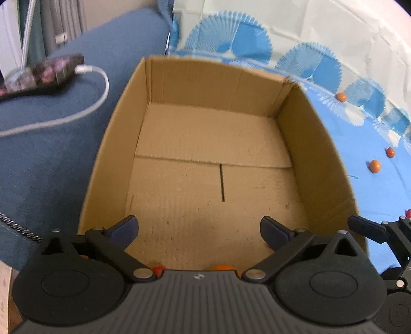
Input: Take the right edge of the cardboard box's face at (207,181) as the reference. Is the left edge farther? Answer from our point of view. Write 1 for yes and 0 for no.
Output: 0
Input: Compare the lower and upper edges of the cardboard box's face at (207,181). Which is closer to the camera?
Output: lower
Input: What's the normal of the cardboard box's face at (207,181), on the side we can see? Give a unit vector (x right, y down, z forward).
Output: x=0.16, y=-0.53, z=-0.83
